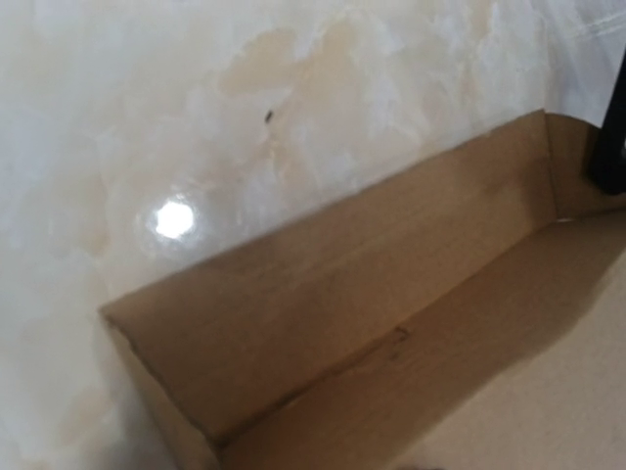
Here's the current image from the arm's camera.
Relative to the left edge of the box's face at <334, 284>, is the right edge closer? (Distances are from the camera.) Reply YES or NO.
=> NO
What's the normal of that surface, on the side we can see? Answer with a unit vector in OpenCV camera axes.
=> x=0.46, y=-0.11, z=-0.88
